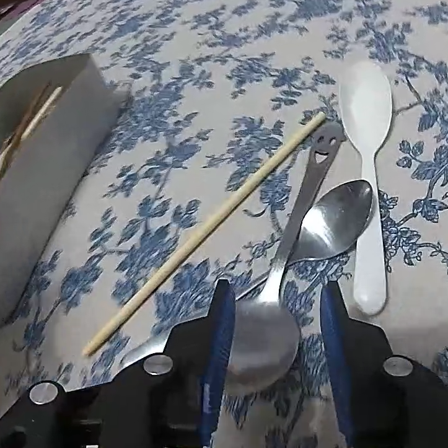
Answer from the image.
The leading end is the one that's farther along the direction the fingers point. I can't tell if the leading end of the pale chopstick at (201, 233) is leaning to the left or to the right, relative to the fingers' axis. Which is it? right
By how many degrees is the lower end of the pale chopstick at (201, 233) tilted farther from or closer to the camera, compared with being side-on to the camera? 11 deg closer
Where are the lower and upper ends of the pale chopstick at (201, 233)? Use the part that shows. (84, 355) and (323, 113)
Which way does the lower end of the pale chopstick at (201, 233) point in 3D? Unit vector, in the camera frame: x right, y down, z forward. [-0.68, 0.70, -0.22]
